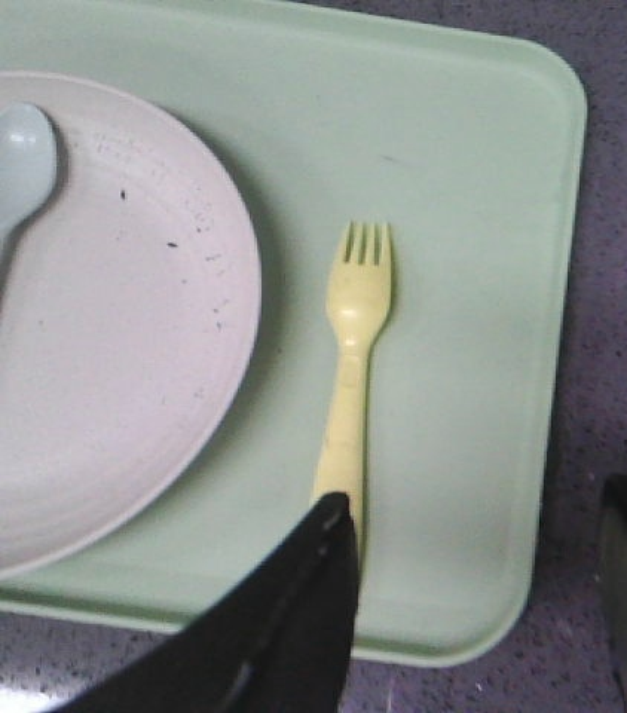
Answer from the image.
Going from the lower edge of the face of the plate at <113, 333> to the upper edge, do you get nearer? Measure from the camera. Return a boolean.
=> False
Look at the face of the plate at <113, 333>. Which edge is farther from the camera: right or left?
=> The left edge
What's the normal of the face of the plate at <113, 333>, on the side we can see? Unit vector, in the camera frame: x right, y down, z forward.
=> x=-0.12, y=-0.26, z=-0.96
